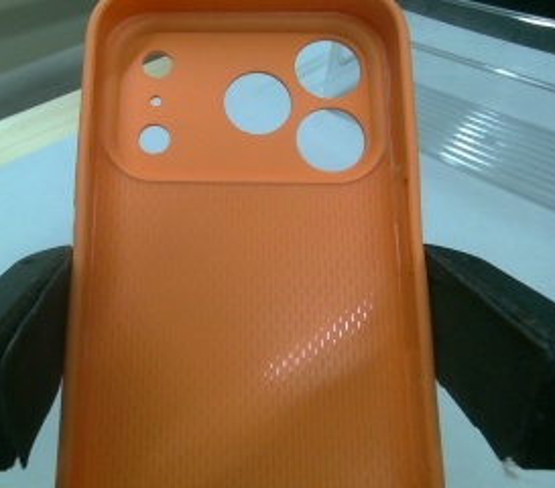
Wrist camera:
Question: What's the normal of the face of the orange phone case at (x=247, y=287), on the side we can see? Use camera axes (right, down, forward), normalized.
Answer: [0.15, -0.19, -0.97]

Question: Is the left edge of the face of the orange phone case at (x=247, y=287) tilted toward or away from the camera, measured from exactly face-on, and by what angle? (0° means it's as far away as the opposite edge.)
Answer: Toward by 5 degrees.

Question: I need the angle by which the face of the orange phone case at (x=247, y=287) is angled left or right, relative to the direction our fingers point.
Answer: Left by 1 degree.

